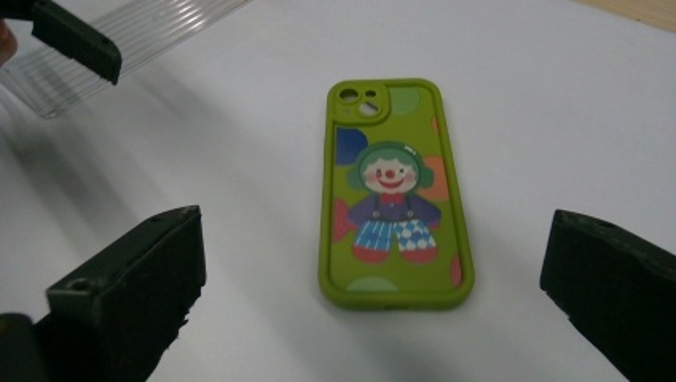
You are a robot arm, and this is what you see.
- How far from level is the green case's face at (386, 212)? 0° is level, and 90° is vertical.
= 1°
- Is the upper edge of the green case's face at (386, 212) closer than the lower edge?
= no
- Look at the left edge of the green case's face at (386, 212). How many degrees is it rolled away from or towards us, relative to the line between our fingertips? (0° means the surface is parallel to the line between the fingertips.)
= away by 4°
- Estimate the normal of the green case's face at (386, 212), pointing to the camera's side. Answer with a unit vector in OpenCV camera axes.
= [-0.07, -0.52, -0.85]
